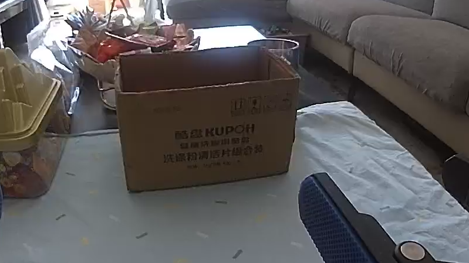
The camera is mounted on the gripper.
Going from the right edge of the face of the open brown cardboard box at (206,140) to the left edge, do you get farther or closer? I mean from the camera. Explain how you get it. Normal (right, down, forward): (0.26, 0.52, -0.82)
Result: closer
